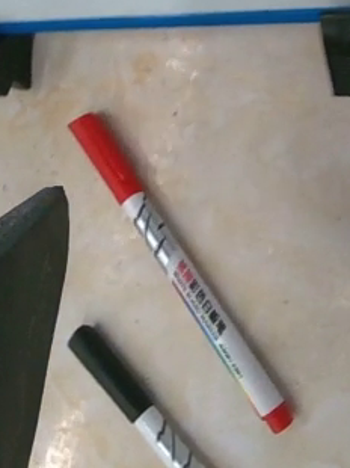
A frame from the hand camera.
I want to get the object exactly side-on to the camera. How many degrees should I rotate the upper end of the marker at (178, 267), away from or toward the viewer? Turn it toward the viewer by 5°
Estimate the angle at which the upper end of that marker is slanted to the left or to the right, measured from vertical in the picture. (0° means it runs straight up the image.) Left by 34°
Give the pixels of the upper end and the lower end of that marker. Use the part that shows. (78, 117) and (286, 428)
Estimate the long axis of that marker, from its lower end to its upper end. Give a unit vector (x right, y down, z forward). [-0.56, -0.82, 0.13]
